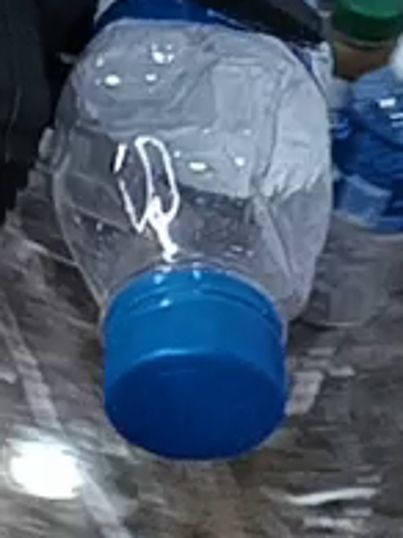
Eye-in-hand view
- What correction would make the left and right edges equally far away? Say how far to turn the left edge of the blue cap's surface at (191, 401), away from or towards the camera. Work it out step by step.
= Normal (right, down, forward): x=0.01, y=0.60, z=-0.80
Result: Turn it away from the camera by 1 deg
